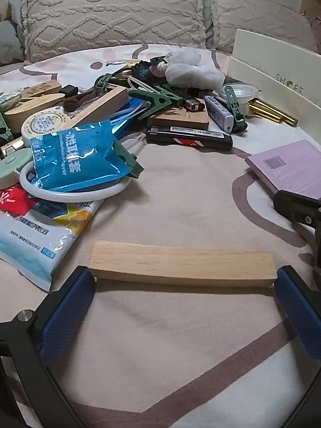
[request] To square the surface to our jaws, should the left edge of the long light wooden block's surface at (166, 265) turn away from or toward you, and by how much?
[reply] turn it away from me by 1 deg
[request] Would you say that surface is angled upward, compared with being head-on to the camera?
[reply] yes
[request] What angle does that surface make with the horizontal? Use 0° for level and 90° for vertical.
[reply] 5 deg
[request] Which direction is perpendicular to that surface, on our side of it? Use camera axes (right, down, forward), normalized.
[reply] x=-0.04, y=-0.62, z=-0.79
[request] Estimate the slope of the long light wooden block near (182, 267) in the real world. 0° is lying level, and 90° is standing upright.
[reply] 2 deg
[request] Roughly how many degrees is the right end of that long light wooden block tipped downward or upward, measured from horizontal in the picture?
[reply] downward by 4 deg
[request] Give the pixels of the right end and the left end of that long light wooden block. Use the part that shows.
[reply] (276, 270) and (89, 257)
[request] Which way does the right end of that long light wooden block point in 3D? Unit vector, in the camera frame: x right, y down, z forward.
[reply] x=0.99, y=0.07, z=-0.10
